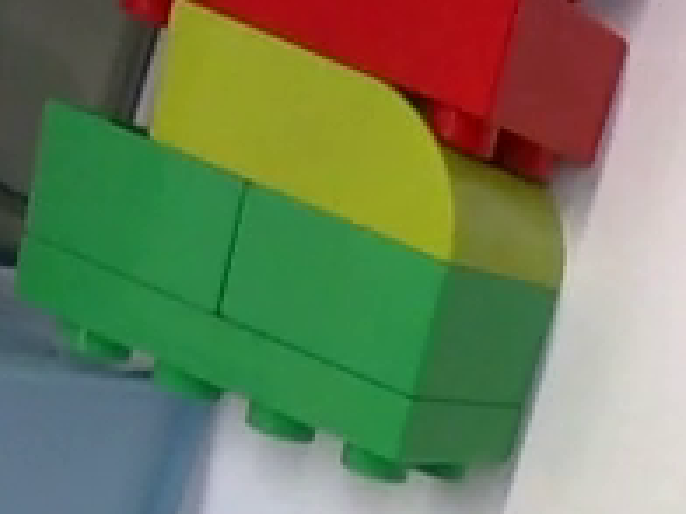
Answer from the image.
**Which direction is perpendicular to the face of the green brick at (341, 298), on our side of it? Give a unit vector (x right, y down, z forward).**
(-0.55, -0.09, -0.83)

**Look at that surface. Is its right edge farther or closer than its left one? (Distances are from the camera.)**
Closer

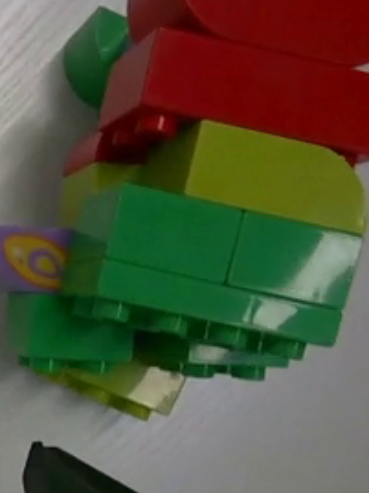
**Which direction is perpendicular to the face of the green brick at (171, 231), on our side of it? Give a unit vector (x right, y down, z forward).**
(0.42, -0.04, -0.91)

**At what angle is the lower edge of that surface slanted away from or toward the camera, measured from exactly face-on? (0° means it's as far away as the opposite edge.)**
3 deg toward the camera

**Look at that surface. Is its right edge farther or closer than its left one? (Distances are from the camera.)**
Farther

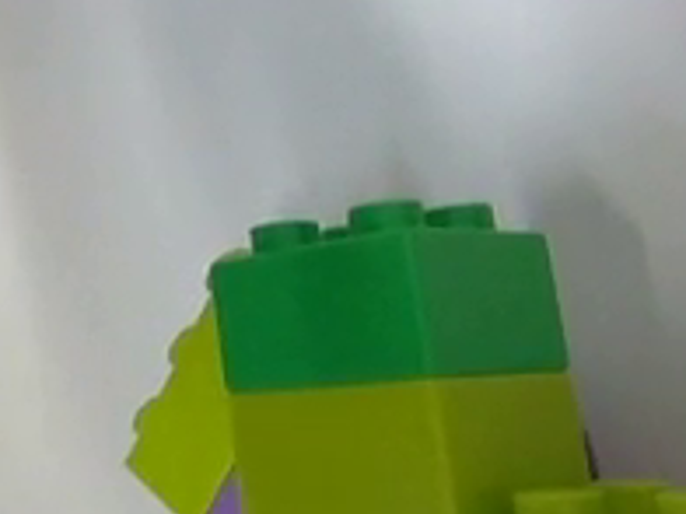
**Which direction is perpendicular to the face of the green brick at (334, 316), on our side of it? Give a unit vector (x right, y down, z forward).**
(-0.57, -0.01, -0.82)

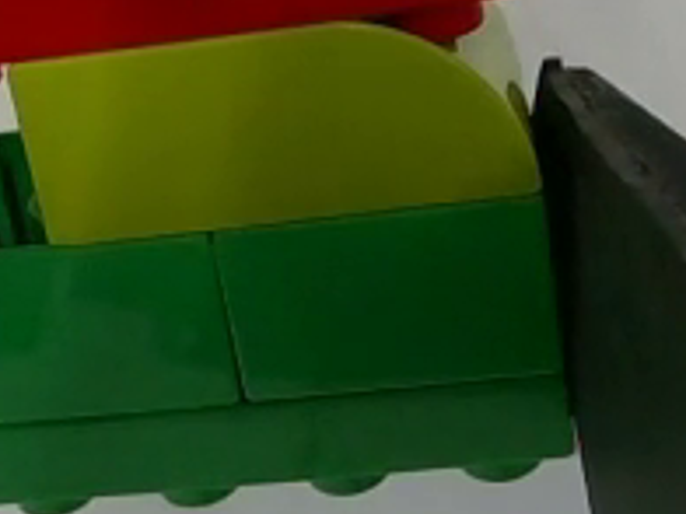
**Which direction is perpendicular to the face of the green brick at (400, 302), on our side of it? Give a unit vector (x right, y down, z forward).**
(0.00, 0.49, -0.87)

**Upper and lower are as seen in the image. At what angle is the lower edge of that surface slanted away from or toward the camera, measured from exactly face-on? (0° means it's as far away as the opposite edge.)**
31 deg away from the camera

